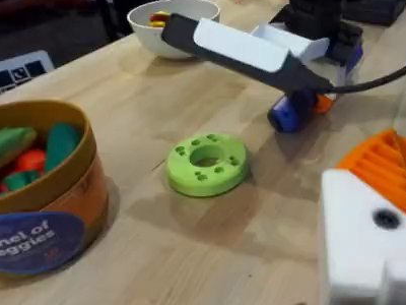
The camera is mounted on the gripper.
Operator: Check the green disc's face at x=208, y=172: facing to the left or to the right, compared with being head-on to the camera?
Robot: to the left
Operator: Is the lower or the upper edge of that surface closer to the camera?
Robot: the lower edge
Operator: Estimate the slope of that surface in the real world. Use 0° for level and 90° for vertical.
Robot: 1°
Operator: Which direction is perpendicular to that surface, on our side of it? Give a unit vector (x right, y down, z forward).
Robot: (-0.15, -0.76, -0.63)
